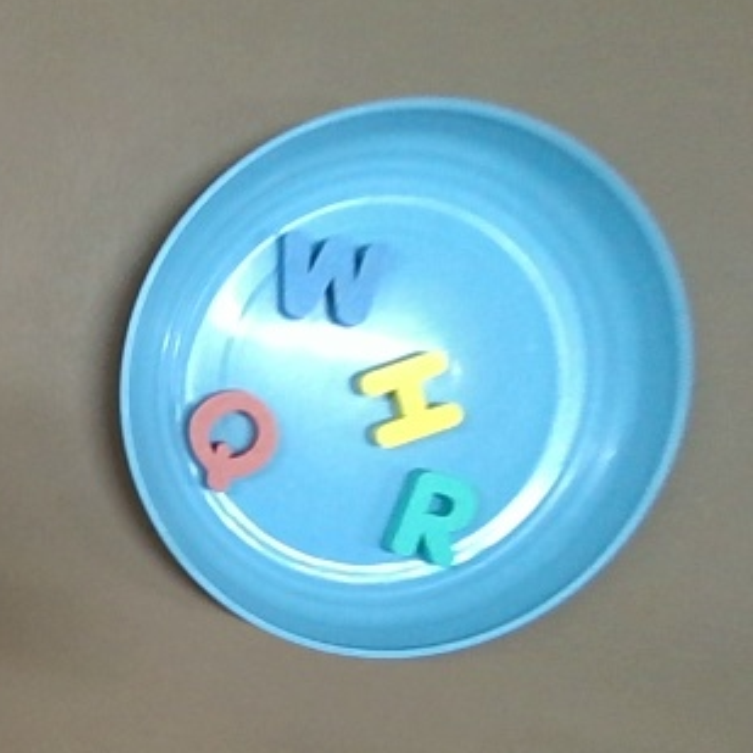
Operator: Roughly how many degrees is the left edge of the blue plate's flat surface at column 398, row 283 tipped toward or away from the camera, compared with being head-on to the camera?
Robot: 21° toward the camera
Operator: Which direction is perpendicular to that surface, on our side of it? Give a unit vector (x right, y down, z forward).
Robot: (0.33, 0.03, -0.94)
